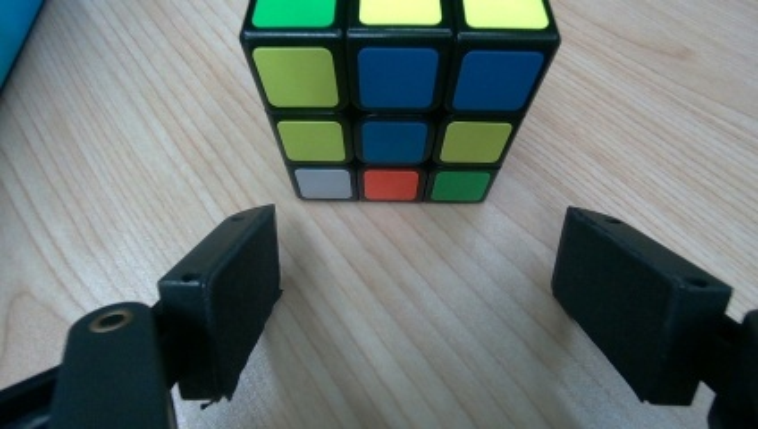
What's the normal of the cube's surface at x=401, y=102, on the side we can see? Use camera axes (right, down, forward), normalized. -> x=-0.01, y=0.88, z=-0.48
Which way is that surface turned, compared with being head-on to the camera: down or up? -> Down
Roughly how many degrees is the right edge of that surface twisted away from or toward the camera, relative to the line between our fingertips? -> 0 degrees
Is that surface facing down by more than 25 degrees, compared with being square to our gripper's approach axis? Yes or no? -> Yes
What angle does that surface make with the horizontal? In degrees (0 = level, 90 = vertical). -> 89 degrees
